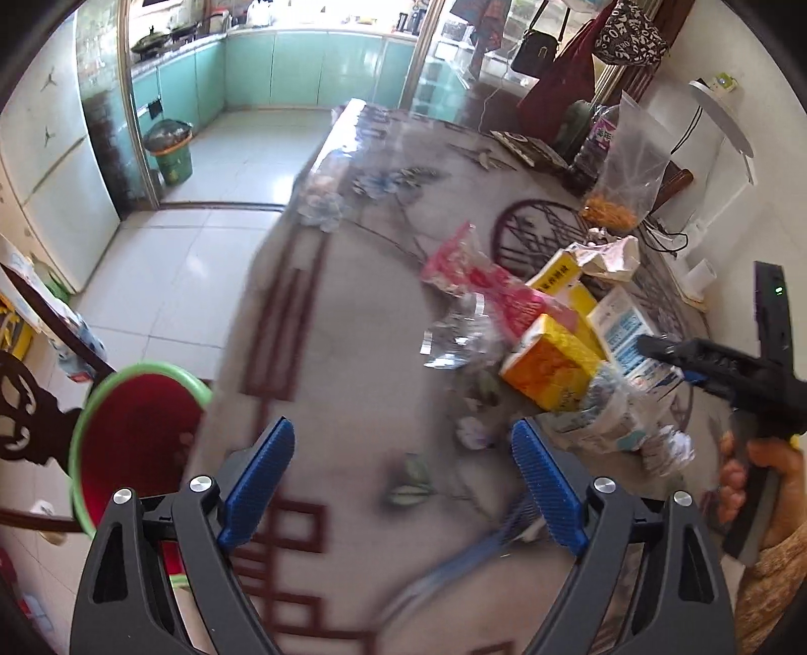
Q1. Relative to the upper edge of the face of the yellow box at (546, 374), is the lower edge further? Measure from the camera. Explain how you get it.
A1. Normal (right, down, forward): (-0.42, 0.48, -0.77)
Result: yes

